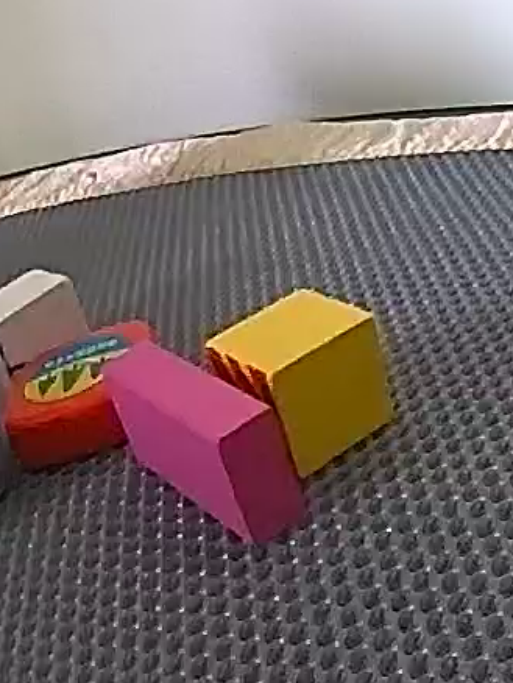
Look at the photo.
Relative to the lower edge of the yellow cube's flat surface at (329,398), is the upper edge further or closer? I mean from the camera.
Closer
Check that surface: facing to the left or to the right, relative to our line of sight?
Right
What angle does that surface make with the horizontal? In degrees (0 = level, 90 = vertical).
83 degrees
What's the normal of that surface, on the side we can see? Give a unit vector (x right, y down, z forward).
x=0.48, y=0.17, z=-0.86
